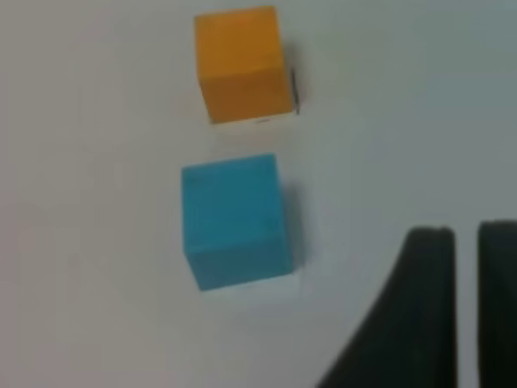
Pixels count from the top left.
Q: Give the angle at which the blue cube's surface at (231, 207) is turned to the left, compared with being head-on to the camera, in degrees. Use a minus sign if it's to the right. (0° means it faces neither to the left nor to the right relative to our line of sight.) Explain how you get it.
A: Normal (right, down, forward): (-0.09, -0.50, -0.86)
Result: 7
